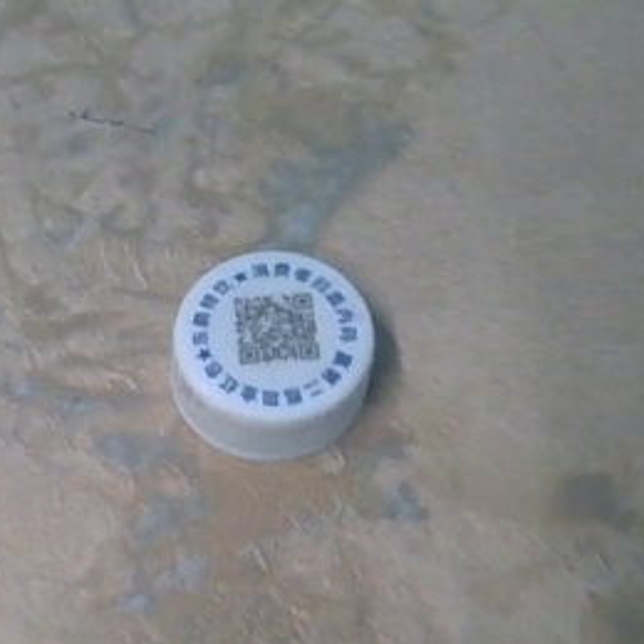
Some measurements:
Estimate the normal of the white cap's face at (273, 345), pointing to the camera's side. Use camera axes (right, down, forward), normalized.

(0.13, -0.51, -0.85)

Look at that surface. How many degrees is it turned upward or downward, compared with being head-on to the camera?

30 degrees up.

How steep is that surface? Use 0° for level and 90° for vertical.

1 degree.

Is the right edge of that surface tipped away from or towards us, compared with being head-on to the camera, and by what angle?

6 degrees away.

